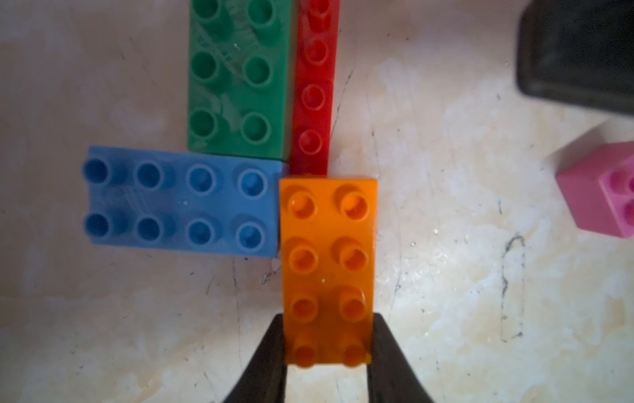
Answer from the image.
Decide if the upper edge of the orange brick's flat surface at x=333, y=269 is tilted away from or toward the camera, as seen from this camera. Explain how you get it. Normal (right, down, forward): x=-0.02, y=0.18, z=-0.98
Result: Toward the camera
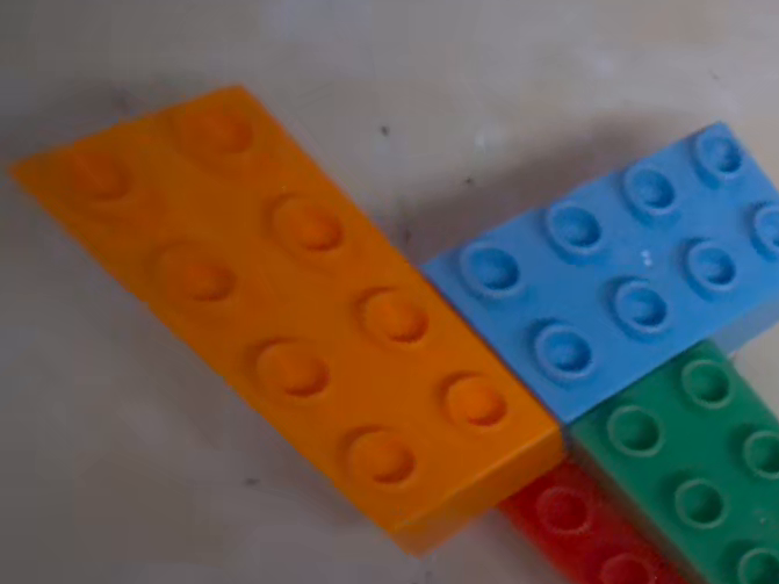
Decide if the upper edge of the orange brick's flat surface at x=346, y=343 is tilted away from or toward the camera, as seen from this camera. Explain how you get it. Normal (right, down, forward): x=-0.18, y=-0.40, z=-0.90
Result: Away from the camera
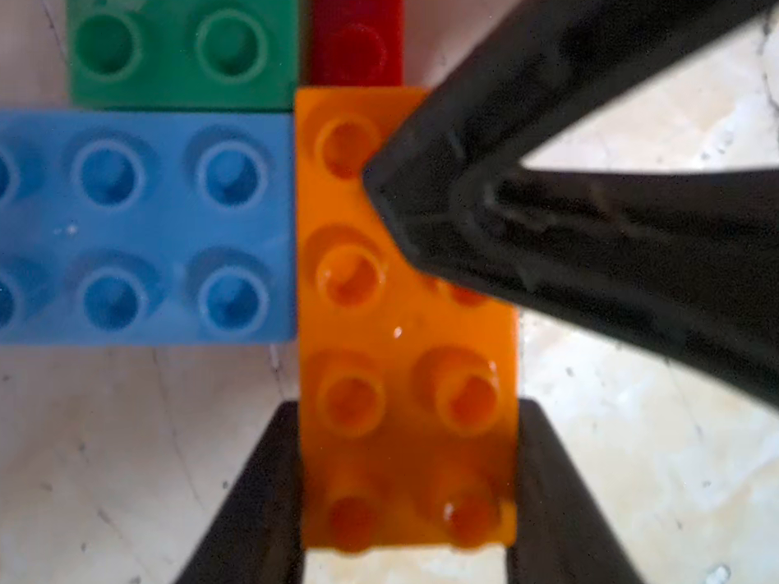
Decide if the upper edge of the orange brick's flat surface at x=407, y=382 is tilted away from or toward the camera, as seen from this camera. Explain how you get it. Normal (right, down, forward): x=0.05, y=0.32, z=-0.95
Result: Toward the camera
